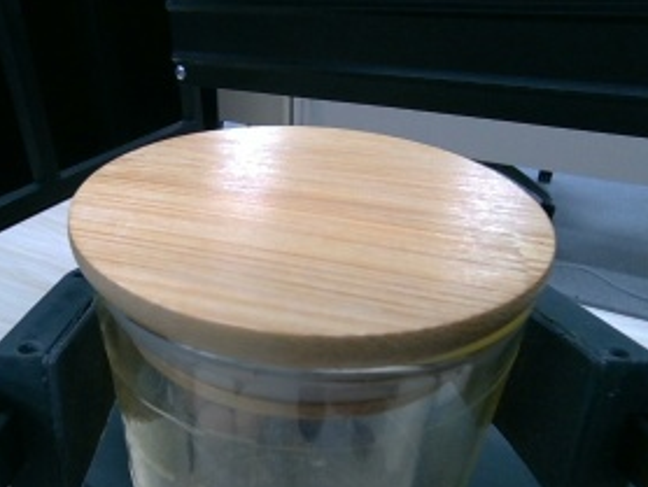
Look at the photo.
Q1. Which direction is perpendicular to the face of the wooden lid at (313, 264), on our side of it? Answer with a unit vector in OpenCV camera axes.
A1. [0.09, -0.84, -0.54]

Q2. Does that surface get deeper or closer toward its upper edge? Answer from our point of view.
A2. Deeper

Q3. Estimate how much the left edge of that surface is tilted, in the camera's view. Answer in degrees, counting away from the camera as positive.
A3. -8

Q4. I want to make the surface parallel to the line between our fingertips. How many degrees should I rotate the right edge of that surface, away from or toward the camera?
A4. 0°

